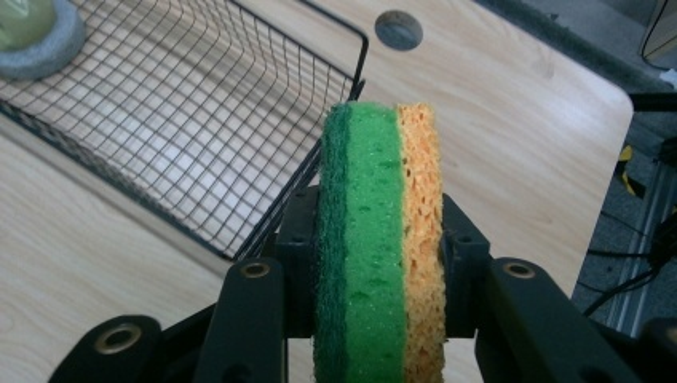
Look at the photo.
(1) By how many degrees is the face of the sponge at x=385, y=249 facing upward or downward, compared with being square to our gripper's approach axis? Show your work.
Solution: Normal (right, down, forward): [0.09, -0.27, -0.96]
Fingers: [-0.01, -0.31, 0.95]
Result: Up by 34 deg.
